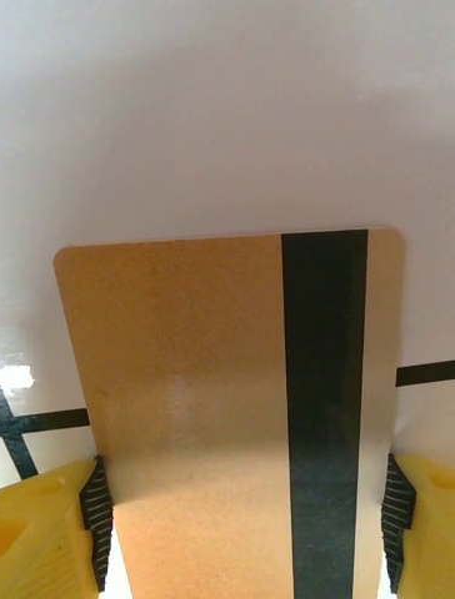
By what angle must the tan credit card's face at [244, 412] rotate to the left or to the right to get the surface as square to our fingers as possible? Turn it left by 1 deg.
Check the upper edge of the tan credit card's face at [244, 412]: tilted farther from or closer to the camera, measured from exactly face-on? Closer.
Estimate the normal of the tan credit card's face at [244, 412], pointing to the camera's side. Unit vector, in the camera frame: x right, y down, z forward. [0.00, 0.39, -0.92]
